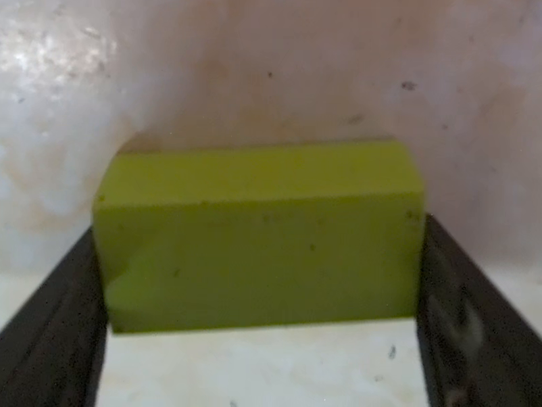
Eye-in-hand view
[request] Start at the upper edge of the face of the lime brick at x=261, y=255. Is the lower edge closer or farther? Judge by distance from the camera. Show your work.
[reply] Normal (right, down, forward): x=0.04, y=0.61, z=-0.79
Result: Farther
